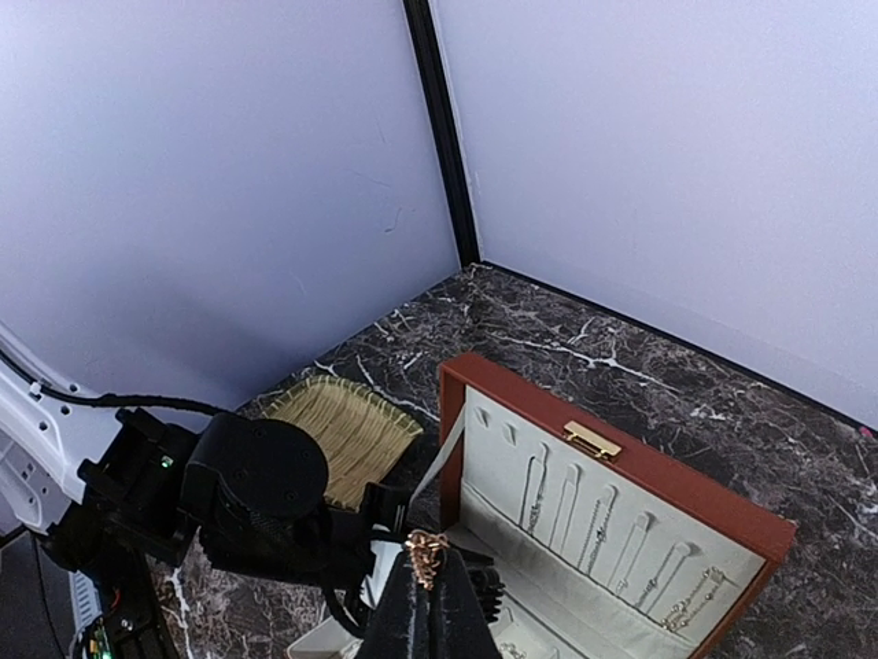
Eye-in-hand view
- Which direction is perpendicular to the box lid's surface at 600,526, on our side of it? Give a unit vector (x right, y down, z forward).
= x=-0.76, y=0.30, z=-0.57
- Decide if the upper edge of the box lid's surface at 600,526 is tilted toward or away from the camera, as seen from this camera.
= toward the camera
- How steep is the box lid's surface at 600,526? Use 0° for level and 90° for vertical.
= 76°
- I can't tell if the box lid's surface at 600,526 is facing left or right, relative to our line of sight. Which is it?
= left
